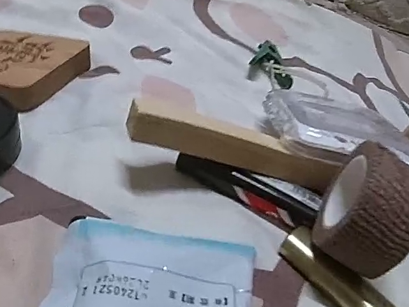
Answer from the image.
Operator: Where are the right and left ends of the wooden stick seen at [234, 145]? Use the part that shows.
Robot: [338, 184] and [128, 115]
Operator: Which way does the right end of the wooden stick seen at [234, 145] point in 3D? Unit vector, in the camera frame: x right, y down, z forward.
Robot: [0.90, 0.25, 0.35]
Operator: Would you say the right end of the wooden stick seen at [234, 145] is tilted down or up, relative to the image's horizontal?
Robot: down
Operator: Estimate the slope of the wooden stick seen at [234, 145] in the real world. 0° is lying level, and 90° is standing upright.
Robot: 12 deg
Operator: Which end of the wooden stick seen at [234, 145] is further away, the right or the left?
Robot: right
